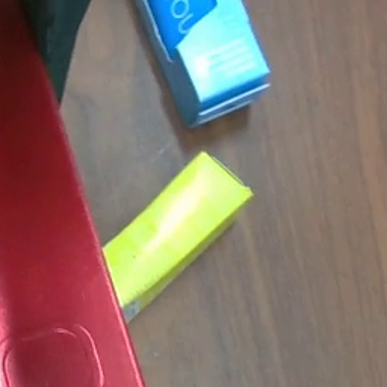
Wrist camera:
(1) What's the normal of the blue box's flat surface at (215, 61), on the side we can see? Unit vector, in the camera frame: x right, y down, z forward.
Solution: x=0.15, y=-0.28, z=-0.95
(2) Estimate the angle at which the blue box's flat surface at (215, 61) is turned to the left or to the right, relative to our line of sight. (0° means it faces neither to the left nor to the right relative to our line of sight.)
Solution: Right by 11°.
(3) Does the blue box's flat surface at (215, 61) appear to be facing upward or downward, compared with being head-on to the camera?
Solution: Up.
